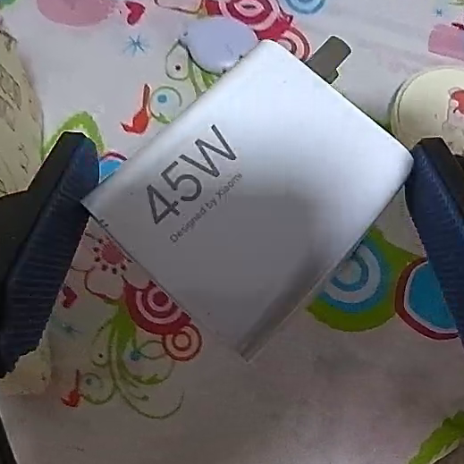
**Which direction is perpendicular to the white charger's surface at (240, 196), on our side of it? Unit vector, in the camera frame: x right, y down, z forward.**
(0.09, -0.17, -0.98)

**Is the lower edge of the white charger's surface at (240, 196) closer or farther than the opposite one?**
closer

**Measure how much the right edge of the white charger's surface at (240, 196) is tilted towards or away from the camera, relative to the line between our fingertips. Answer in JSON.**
{"direction": "away", "degrees": 6}

